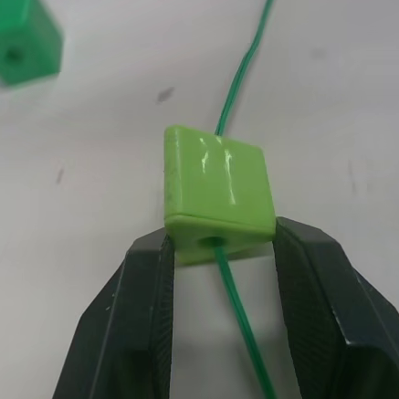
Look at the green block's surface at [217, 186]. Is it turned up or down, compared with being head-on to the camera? up
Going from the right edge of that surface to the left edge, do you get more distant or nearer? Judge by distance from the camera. nearer
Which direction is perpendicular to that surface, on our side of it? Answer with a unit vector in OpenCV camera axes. (0.37, -0.49, -0.79)
